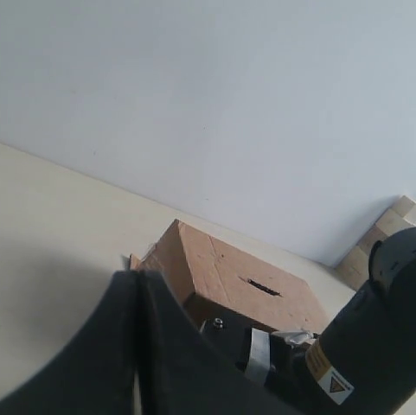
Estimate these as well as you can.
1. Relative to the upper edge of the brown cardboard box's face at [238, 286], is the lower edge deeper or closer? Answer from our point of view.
Closer.
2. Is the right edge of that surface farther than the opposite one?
Yes.
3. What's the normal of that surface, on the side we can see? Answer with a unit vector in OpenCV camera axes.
x=0.55, y=-0.78, z=-0.30
